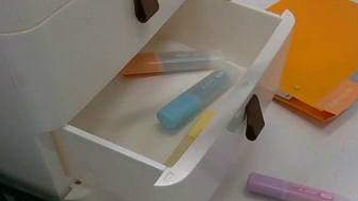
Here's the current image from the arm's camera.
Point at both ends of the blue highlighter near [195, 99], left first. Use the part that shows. [162, 125] and [229, 73]
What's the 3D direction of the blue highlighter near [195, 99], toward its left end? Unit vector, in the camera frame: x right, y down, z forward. [-0.65, 0.47, -0.60]
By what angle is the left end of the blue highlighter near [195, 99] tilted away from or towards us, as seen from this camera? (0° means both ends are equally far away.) towards by 39 degrees
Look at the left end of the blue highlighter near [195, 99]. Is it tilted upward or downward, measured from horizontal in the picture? down
